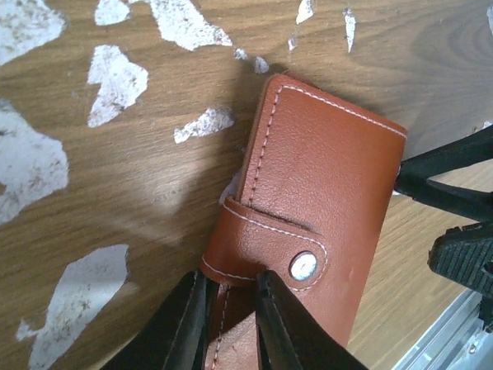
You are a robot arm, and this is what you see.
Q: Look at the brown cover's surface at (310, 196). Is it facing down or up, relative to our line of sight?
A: Down
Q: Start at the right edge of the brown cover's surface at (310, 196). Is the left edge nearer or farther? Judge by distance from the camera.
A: Nearer
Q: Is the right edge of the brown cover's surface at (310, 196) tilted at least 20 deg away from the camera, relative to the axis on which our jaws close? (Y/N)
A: Y
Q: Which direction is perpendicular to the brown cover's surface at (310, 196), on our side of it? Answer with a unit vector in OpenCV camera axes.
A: (0.53, 0.18, -0.82)
